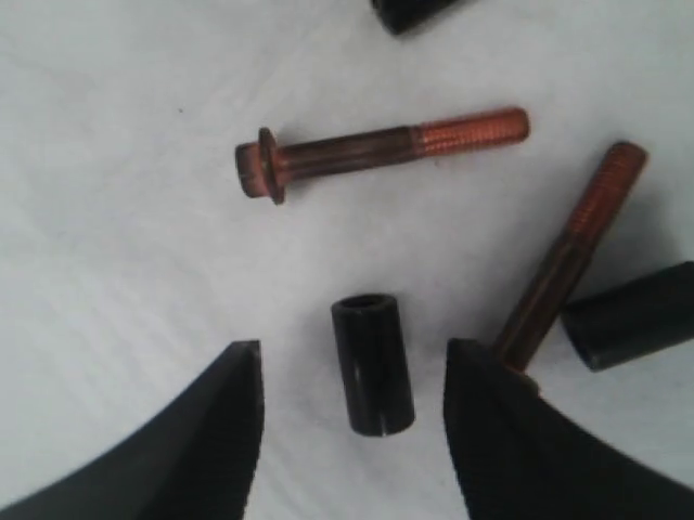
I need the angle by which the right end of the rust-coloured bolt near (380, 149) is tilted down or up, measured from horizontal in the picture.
10 degrees up

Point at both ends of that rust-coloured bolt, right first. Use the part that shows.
(529, 122) and (238, 175)

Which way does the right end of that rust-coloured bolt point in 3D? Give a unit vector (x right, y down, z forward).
(0.98, -0.17, -0.03)

